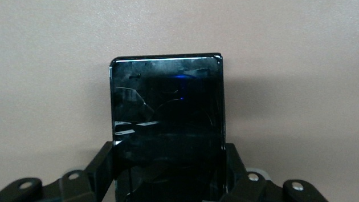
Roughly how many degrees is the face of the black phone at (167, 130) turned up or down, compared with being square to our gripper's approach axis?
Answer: 4° up
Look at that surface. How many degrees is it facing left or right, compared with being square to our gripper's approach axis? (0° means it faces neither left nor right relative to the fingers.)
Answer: 0°
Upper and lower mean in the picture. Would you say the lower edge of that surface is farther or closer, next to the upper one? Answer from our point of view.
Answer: Farther
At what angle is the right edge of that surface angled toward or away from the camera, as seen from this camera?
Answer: 5° toward the camera
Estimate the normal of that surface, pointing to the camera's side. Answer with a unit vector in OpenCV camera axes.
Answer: x=-0.03, y=0.16, z=-0.99
